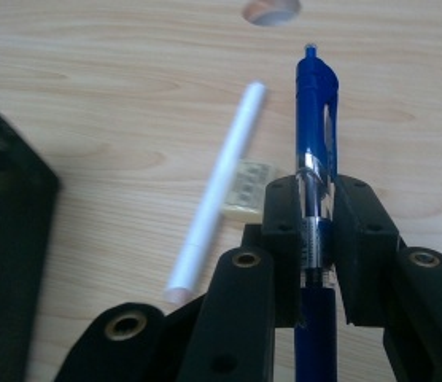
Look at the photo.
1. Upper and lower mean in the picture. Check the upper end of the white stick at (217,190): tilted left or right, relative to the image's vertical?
Right
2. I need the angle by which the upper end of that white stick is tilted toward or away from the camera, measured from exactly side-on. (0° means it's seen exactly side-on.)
33° away
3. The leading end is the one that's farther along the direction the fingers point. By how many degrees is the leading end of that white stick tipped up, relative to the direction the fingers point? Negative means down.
39
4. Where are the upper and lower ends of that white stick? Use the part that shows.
(258,82) and (174,303)
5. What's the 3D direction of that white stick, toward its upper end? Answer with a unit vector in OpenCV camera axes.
(0.30, -0.82, 0.49)
